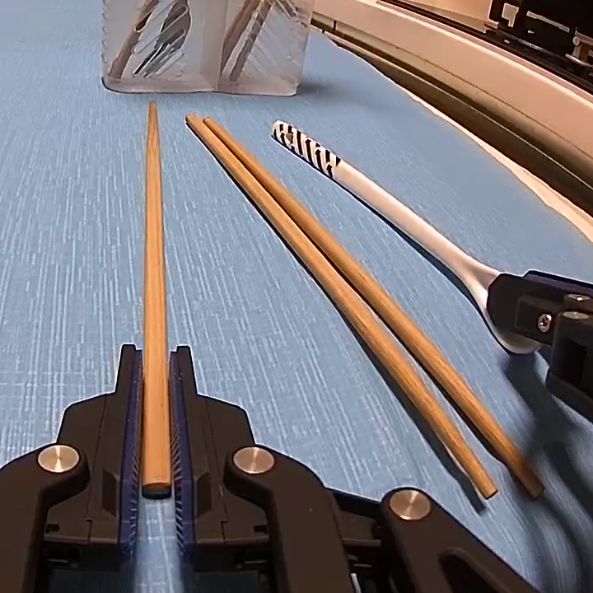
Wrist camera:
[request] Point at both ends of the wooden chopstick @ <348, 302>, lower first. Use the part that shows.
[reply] <492, 496> and <188, 115>
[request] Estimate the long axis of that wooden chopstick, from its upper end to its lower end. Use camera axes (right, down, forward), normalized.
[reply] x=0.47, y=0.64, z=-0.61
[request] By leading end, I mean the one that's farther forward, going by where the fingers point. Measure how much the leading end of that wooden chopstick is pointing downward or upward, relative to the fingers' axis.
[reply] 19 degrees upward.
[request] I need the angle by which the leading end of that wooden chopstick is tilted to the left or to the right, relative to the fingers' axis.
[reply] 16 degrees to the left.
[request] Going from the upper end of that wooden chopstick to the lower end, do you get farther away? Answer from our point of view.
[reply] No.
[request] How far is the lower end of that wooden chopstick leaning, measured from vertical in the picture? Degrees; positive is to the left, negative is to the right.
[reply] -39
